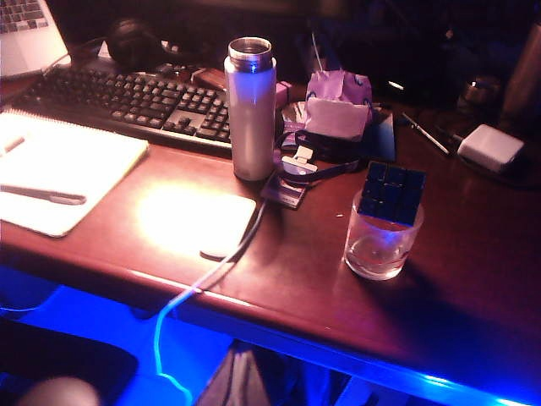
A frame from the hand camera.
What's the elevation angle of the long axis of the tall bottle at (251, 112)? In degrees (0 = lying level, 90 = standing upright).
89 degrees.

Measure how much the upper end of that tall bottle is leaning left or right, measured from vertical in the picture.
Left by 1 degree.

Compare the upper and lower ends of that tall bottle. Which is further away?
The lower end.

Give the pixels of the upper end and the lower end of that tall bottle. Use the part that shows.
(250, 37) and (252, 180)

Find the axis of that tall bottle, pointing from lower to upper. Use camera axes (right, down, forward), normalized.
(0.02, -0.72, -0.70)

